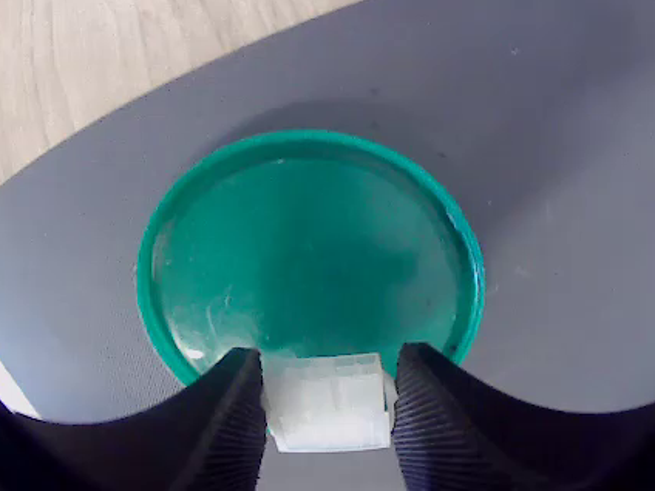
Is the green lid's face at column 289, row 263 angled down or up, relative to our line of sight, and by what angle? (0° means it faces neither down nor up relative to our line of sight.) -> down by 16°
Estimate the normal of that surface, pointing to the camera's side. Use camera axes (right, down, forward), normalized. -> (0.05, 0.23, -0.97)
